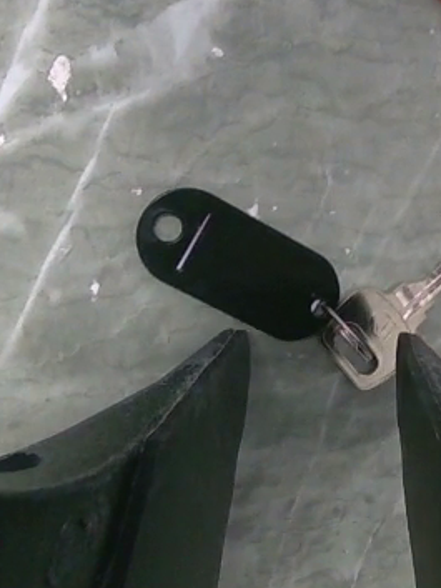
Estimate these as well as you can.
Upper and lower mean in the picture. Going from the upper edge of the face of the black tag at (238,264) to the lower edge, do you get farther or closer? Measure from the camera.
farther
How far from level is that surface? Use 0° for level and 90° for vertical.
1°
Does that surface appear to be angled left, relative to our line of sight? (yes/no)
no
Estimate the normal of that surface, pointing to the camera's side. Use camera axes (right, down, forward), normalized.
[0.13, 0.21, -0.97]
